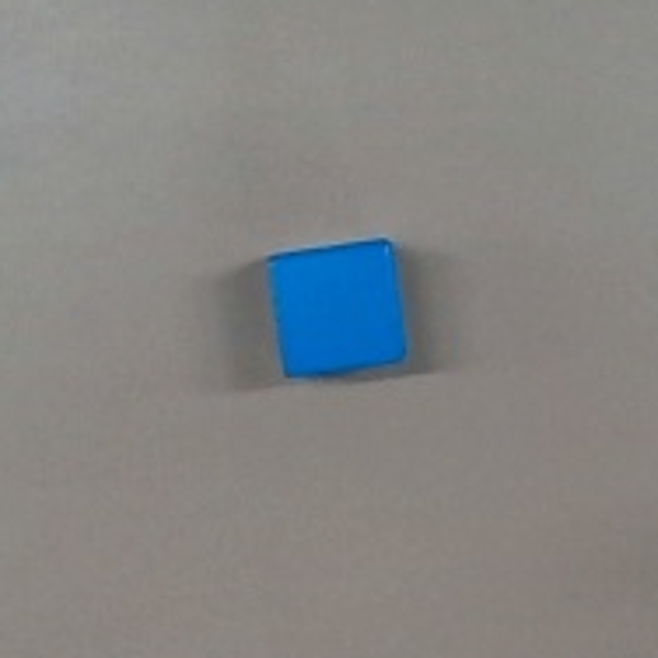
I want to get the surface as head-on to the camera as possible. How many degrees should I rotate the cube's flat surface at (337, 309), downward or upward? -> turn it upward by 3°
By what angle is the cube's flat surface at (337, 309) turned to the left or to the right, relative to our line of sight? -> to the left by 3°
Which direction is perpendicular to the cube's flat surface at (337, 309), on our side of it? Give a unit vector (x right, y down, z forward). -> (-0.06, 0.06, -1.00)
